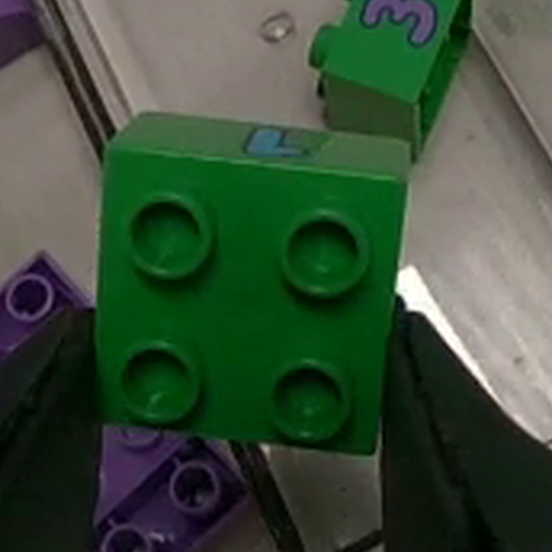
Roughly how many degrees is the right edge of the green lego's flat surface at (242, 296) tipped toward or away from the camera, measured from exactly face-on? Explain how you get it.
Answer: Normal (right, down, forward): x=-0.11, y=0.27, z=-0.96
Result: 8 degrees toward the camera
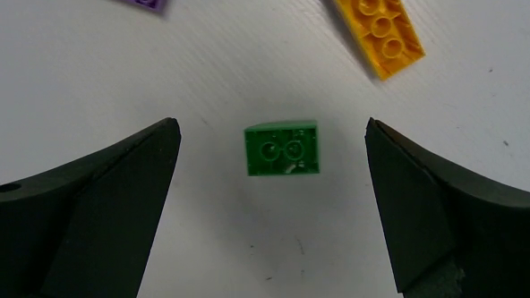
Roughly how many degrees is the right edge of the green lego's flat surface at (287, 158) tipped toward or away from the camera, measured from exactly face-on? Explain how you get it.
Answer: Normal (right, down, forward): x=-0.16, y=0.22, z=-0.96
Result: 6 degrees toward the camera
